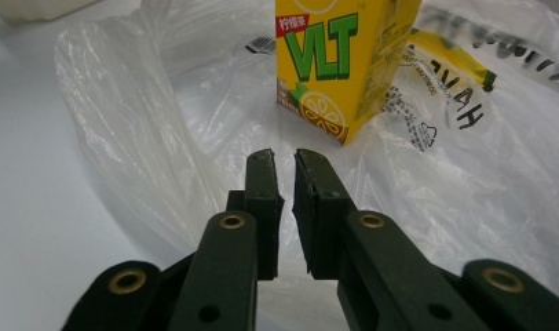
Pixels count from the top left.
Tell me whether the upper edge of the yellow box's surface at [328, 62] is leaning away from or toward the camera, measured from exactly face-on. Toward.
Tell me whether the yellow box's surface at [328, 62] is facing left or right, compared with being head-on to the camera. Left.
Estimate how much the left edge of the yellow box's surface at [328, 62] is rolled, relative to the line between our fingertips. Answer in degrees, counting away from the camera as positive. 45
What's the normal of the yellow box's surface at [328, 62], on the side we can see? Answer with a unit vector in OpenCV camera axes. (-0.69, 0.58, -0.44)
